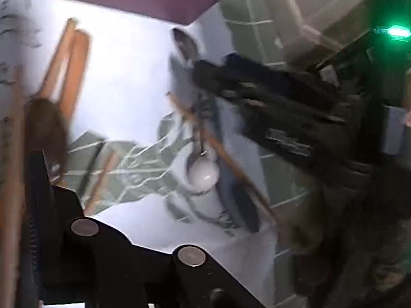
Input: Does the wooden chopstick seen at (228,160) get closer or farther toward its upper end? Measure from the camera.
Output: Closer
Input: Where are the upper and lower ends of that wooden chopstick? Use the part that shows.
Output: (168,93) and (284,229)
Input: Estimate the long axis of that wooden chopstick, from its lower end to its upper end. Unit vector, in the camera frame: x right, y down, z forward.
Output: [-0.63, -0.66, -0.41]
